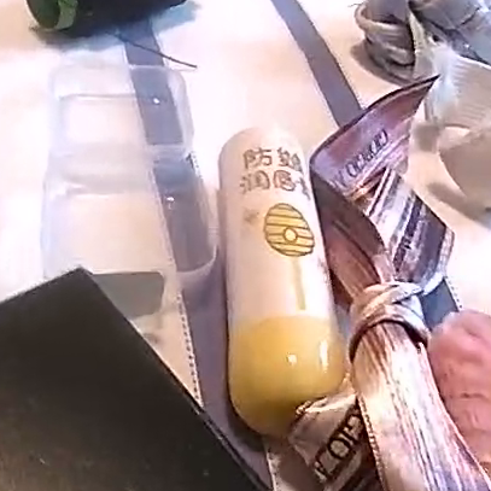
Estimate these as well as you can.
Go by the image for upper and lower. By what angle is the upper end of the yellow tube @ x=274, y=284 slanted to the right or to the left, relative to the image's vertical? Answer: left by 5°
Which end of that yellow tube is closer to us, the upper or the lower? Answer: lower
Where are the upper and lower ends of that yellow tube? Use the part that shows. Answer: x=257, y=126 and x=284, y=442
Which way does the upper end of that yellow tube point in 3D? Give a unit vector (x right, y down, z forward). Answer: [-0.05, -0.77, 0.63]
